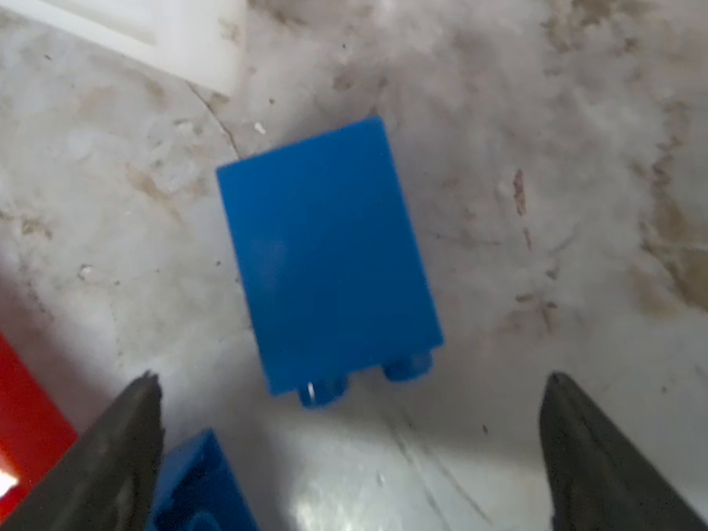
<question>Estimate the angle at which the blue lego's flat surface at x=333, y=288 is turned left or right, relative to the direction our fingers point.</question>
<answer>left by 8°</answer>
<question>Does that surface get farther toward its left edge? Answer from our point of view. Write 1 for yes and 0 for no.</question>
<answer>1</answer>
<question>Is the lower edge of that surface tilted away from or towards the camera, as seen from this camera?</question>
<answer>away</answer>
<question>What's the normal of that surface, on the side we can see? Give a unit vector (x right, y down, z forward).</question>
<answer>(-0.10, 0.17, -0.98)</answer>
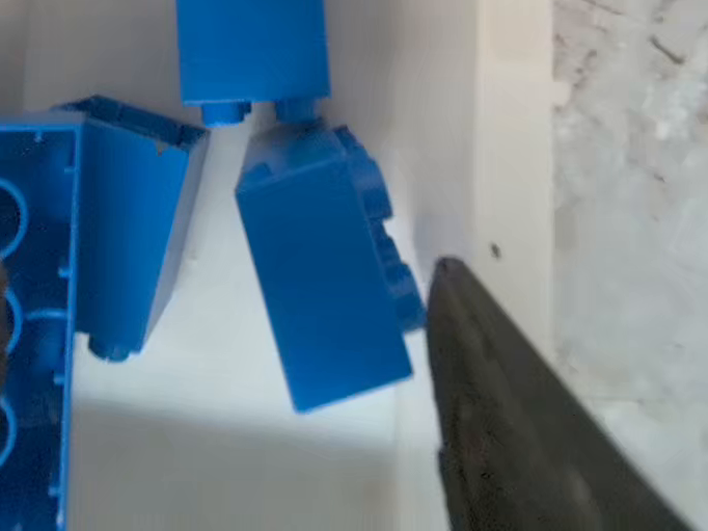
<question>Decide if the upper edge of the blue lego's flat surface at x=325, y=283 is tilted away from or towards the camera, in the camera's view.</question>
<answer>towards</answer>
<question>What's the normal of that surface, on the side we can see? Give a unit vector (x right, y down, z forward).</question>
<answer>(0.06, 0.23, -0.97)</answer>
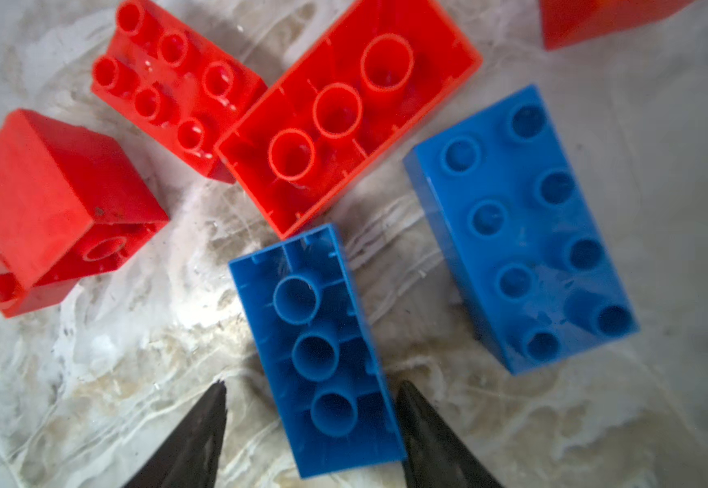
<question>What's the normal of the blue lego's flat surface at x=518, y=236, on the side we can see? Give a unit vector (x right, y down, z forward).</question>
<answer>(0.00, 0.10, -1.00)</answer>
